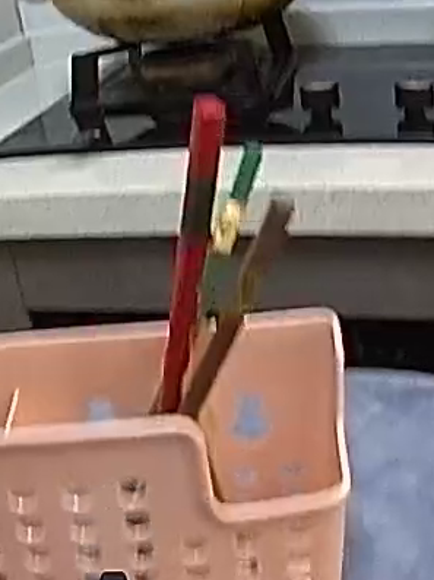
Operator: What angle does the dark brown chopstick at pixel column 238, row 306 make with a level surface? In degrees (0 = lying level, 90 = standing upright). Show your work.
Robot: Ends: lower column 186, row 414; upper column 288, row 198
Axis, upper to lower (right, down, forward): (-0.37, 0.81, 0.45)
Up: (-0.09, -0.90, -0.44)
Result: 63 degrees
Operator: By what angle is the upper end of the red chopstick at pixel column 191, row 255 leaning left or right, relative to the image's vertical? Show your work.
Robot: Ends: upper column 212, row 95; lower column 167, row 415
Result: 8 degrees right
